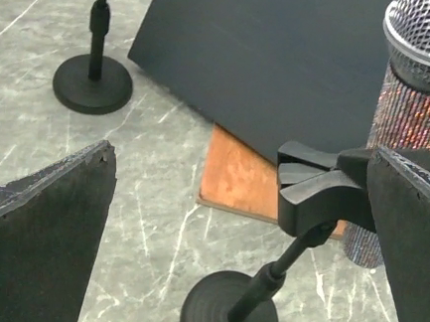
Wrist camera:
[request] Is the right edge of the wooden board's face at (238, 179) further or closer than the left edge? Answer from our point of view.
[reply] Further.
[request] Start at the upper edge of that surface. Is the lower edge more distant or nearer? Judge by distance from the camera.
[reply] Nearer.
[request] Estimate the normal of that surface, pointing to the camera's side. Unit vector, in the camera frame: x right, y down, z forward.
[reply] (0.23, -0.54, -0.81)
